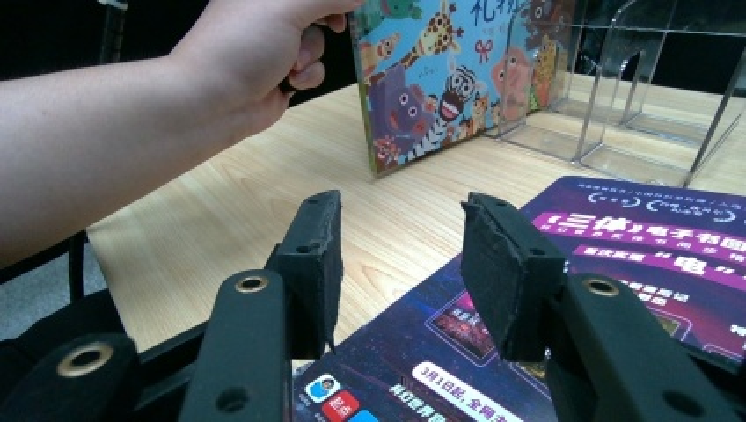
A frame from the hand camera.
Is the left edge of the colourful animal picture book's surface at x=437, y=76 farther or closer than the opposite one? closer
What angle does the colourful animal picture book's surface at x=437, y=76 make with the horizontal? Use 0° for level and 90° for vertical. 82 degrees
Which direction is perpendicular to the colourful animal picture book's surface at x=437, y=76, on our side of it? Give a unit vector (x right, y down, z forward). [0.55, 0.32, -0.78]
